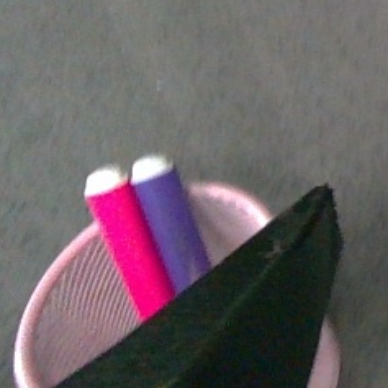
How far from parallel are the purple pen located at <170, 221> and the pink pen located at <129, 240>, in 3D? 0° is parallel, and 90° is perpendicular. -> 2°
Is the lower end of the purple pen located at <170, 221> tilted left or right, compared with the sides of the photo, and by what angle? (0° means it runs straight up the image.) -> Right by 20°
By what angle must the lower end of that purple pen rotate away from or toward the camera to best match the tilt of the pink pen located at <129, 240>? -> Turn it toward the camera by 1°
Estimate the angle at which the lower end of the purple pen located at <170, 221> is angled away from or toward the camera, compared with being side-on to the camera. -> Away from the camera by 20°
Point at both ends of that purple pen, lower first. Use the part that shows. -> <194, 286> and <147, 155>
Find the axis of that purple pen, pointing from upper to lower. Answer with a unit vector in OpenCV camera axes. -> [0.31, 0.90, 0.32]
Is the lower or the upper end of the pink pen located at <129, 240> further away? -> The lower end
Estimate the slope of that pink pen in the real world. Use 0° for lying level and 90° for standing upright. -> 57°
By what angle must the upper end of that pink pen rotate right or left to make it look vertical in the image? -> Turn it right by 23°
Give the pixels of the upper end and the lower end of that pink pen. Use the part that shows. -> <98, 169> and <159, 311>
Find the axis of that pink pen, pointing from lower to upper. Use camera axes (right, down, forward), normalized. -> [-0.35, -0.89, -0.30]
